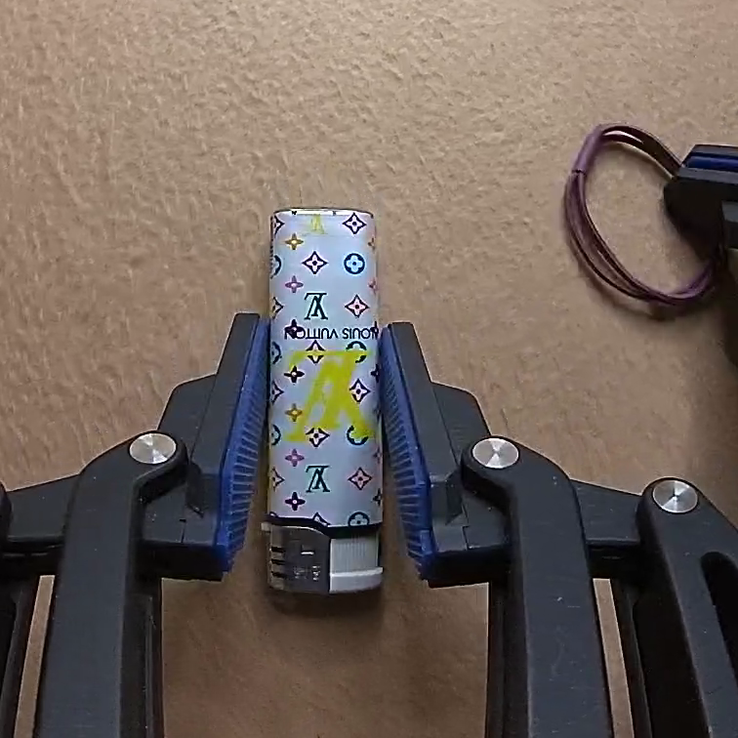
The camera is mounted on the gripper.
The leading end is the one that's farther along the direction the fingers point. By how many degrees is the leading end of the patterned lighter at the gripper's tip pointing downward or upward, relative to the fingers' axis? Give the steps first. Ends: upper (324, 208); lower (326, 595)
Axis, lower to upper (right, down, forward): x=-0.02, y=-0.99, z=0.11
Fingers: x=-0.08, y=-0.55, z=0.83
Result: 50° up.
